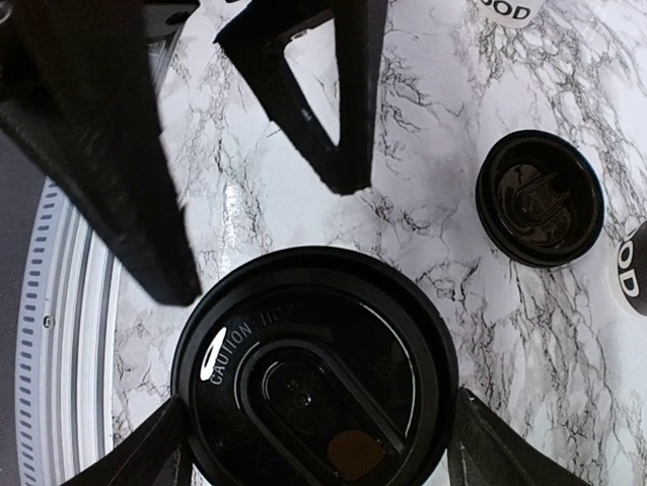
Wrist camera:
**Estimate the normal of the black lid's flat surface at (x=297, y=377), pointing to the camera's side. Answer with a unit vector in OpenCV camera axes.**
x=-0.04, y=-0.34, z=-0.94

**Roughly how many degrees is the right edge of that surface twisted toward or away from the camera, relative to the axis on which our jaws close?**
Toward by 3 degrees

